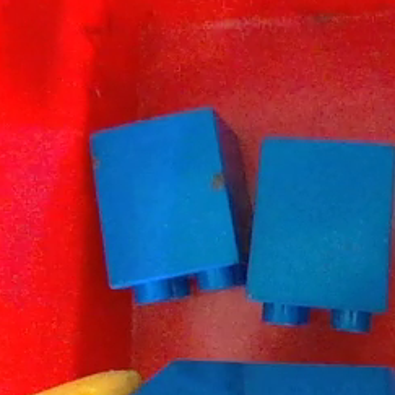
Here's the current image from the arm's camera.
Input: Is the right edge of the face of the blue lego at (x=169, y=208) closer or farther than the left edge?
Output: Closer.
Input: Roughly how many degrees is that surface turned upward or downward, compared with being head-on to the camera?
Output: 7° up.
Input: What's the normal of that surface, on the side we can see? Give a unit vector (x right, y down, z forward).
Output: x=-0.26, y=-0.13, z=-0.96
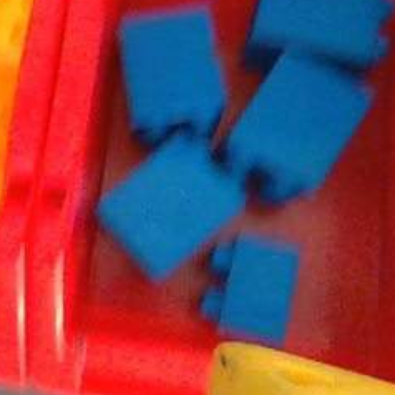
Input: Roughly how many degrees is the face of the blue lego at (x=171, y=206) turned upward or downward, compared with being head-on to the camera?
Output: 10° up.
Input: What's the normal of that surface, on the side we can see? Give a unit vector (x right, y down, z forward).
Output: x=0.15, y=-0.18, z=-0.97
